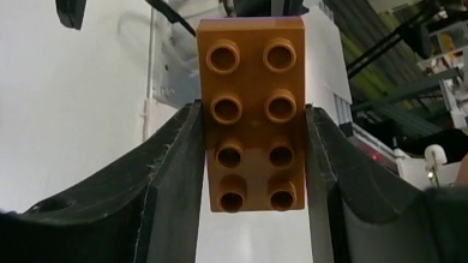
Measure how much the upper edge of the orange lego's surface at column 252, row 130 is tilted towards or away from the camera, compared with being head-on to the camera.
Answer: 27° towards
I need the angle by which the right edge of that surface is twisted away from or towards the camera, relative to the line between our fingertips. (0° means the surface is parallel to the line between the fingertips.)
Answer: 2° away
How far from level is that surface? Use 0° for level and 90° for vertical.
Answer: 71°
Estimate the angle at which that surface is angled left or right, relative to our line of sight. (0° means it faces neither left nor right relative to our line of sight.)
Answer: 0°
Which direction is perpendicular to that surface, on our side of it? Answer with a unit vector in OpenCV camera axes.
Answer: x=-0.04, y=0.45, z=-0.89
